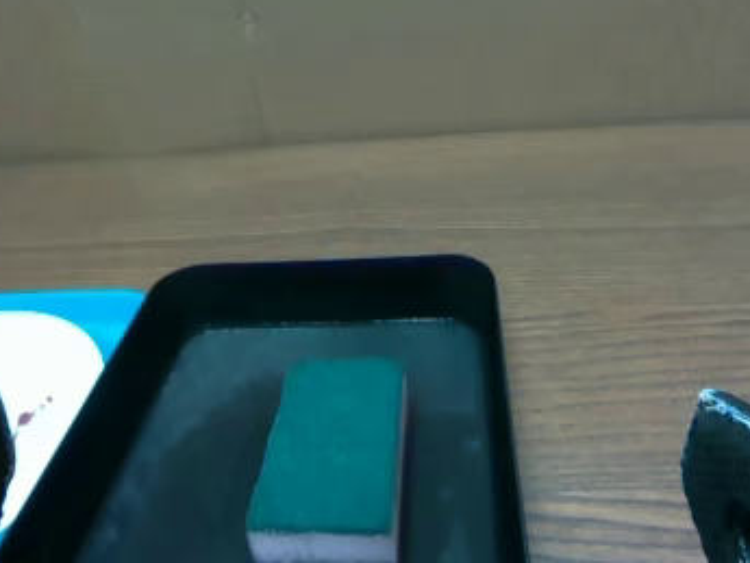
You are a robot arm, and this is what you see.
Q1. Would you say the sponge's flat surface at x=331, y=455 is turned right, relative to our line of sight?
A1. no

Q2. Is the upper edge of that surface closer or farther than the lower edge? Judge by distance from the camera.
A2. farther

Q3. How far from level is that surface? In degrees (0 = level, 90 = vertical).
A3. 1°

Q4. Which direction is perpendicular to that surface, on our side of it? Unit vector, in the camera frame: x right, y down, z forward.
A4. x=-0.12, y=-0.81, z=-0.57

